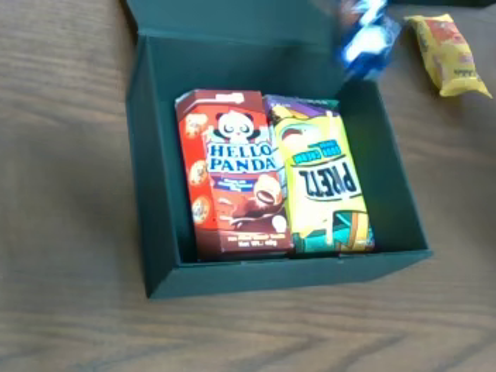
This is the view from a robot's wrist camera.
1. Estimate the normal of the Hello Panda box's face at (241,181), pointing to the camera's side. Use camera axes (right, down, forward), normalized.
x=0.31, y=-0.45, z=-0.84
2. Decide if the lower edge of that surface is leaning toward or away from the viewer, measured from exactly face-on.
Toward the viewer
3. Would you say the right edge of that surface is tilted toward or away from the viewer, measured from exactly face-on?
Away from the viewer
